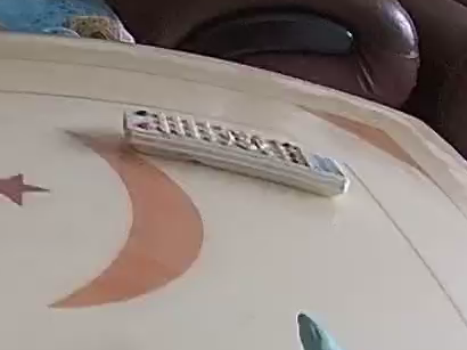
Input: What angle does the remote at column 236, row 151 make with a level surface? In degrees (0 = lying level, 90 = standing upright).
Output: 0°
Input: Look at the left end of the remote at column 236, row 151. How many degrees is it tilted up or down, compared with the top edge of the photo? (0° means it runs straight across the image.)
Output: Up by 14°
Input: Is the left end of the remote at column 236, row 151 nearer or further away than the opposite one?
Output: Nearer
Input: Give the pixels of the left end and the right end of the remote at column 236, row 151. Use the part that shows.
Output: column 122, row 127 and column 347, row 185
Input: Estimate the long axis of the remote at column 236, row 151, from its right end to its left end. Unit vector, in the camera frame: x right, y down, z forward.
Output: [-0.96, -0.21, -0.21]
